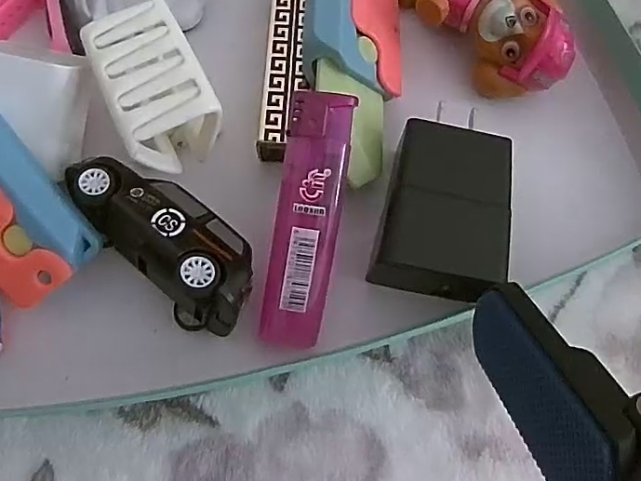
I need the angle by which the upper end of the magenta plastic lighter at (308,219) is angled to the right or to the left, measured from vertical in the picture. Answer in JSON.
{"direction": "right", "degrees": 9}
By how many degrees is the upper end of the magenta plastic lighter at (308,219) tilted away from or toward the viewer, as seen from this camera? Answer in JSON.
{"direction": "toward", "degrees": 7}
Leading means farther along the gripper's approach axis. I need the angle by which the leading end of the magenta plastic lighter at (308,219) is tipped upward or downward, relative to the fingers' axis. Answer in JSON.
{"direction": "up", "degrees": 72}
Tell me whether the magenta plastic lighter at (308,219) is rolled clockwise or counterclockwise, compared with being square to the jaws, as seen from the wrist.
CW
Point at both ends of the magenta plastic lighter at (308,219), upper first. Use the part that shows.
(327,91) and (285,345)
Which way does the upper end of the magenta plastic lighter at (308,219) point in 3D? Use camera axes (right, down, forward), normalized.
(0.16, -0.98, -0.14)
